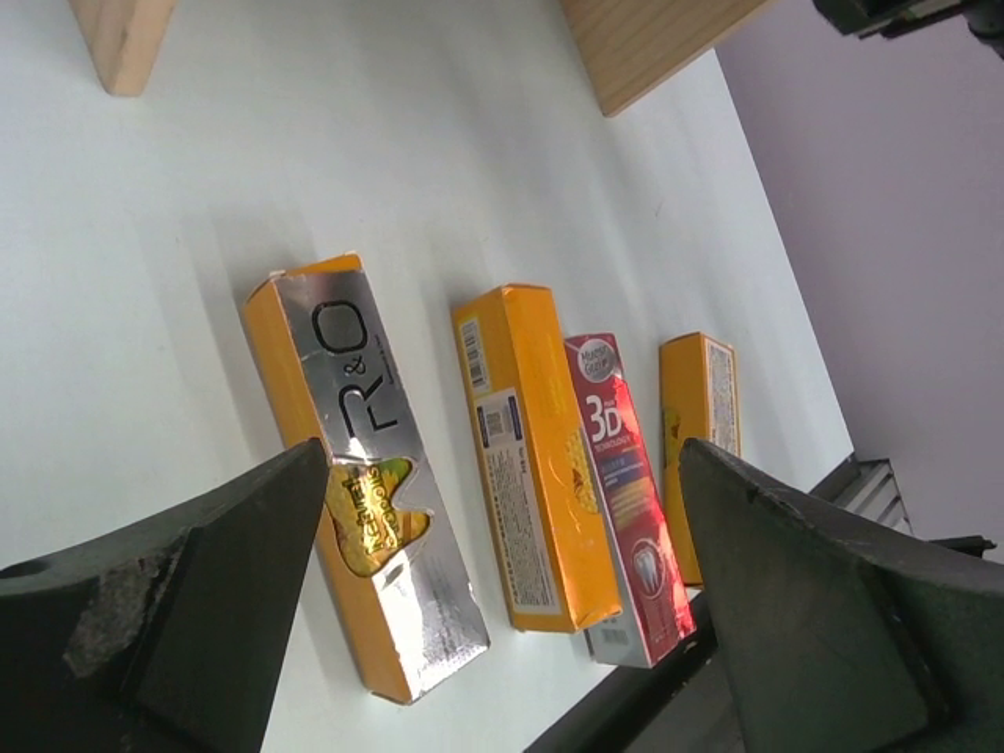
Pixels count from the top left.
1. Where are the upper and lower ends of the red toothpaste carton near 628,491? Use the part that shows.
589,334 and 671,665
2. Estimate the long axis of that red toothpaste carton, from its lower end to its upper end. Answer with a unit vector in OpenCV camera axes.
(-0.22, -0.96, 0.16)
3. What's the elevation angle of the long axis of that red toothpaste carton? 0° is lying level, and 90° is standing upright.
2°
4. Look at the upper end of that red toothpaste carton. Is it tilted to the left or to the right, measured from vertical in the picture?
left
